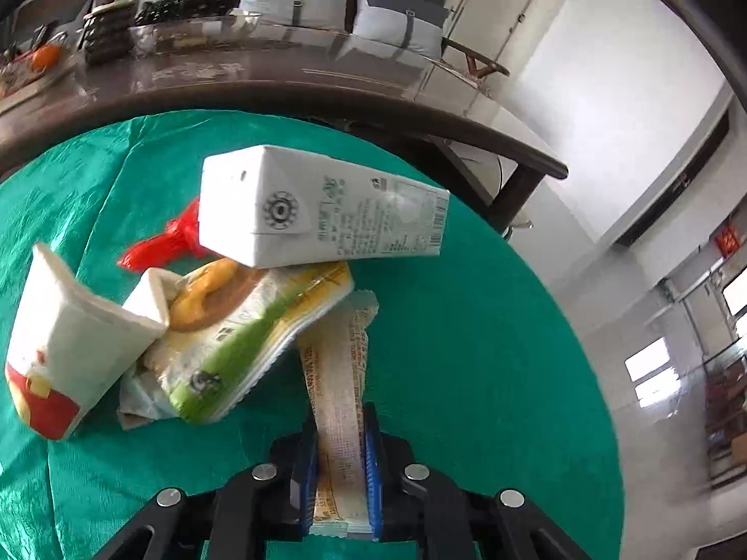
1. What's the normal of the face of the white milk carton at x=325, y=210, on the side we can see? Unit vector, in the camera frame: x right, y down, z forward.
(0.75, 0.27, -0.61)
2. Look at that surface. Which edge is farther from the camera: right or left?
Right.
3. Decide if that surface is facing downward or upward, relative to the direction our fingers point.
Down.
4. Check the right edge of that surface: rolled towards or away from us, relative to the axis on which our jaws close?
Away.
